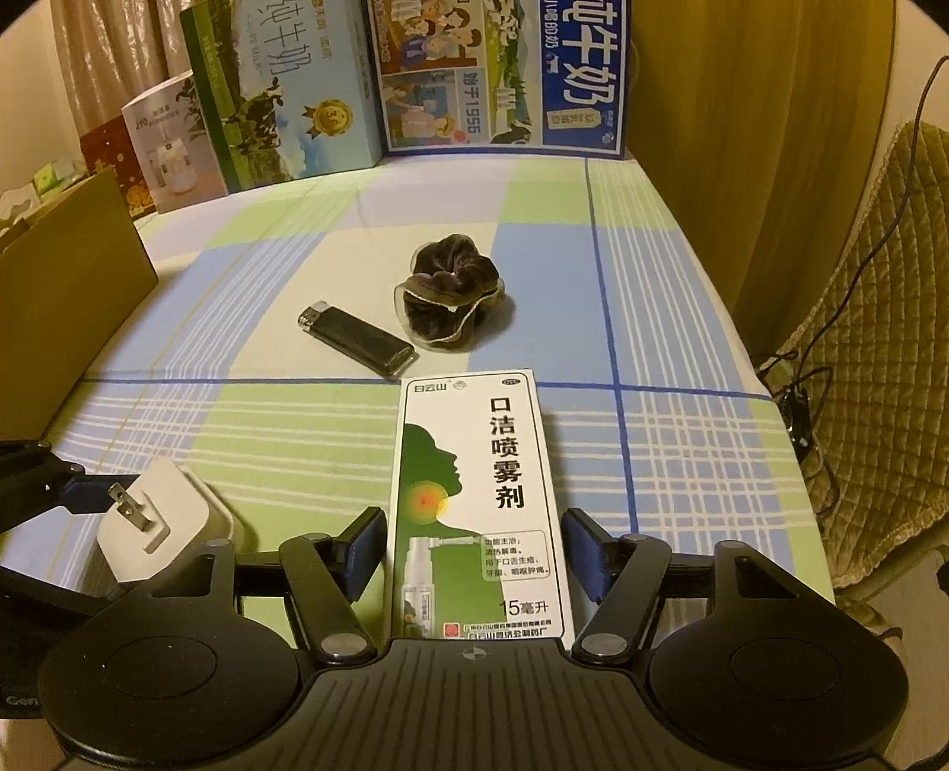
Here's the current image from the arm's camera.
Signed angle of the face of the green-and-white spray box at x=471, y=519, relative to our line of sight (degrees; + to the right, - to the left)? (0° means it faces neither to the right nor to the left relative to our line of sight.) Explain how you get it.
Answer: Normal (right, down, forward): (-0.04, -0.71, -0.71)
Result: -3
